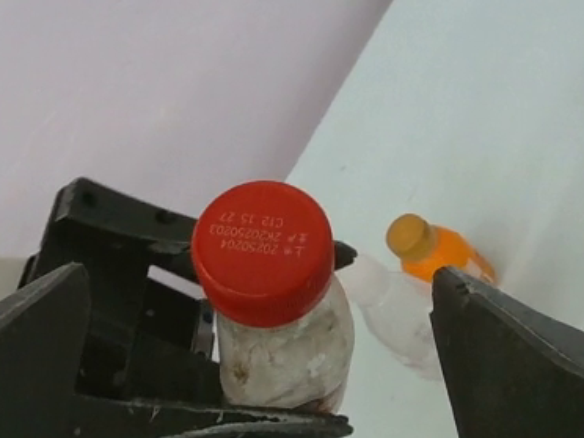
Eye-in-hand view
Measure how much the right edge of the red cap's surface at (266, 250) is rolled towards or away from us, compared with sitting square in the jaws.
2 deg towards us
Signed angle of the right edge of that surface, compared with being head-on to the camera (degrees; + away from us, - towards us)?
-3
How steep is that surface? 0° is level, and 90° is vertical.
41 deg
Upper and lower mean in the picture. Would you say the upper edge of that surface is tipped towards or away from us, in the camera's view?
Away from us
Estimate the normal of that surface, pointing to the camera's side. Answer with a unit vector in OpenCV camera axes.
x=-0.01, y=-0.47, z=-0.88
